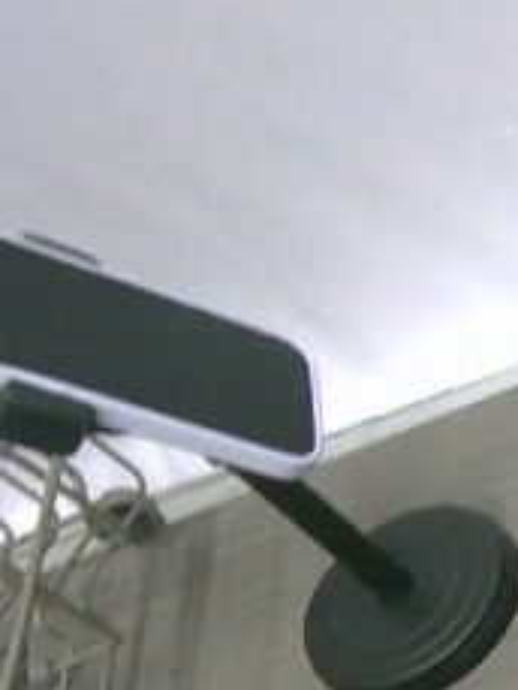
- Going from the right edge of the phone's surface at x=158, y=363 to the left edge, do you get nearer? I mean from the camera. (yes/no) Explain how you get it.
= Normal (right, down, forward): x=0.40, y=-0.68, z=-0.61
Result: Yes.
